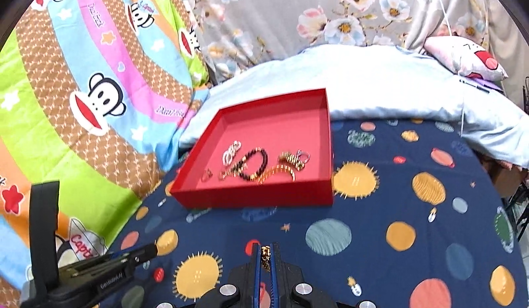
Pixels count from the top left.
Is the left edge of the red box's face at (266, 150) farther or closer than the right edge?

farther

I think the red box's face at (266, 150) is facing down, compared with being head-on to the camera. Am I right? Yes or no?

no

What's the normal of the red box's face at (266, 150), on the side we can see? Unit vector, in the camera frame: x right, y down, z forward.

[-0.32, -0.73, -0.60]

